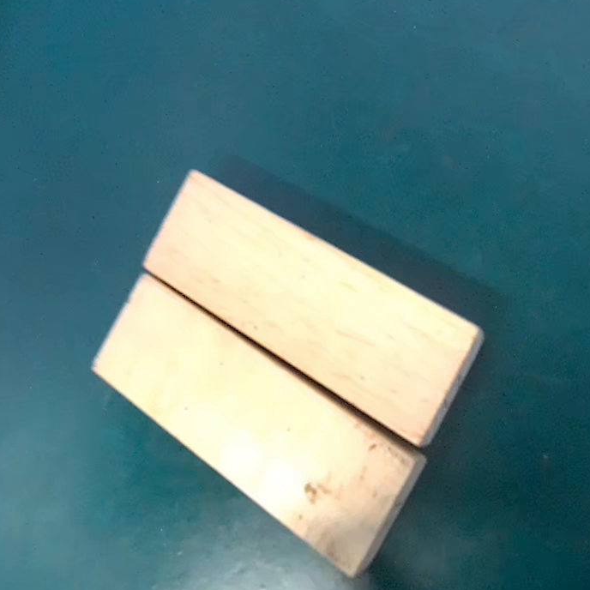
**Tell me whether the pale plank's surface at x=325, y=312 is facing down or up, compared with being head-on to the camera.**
Up.

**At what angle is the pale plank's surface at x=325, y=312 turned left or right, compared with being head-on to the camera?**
Left by 19 degrees.

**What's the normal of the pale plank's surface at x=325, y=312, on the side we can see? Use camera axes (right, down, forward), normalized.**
(-0.37, -0.21, -0.90)

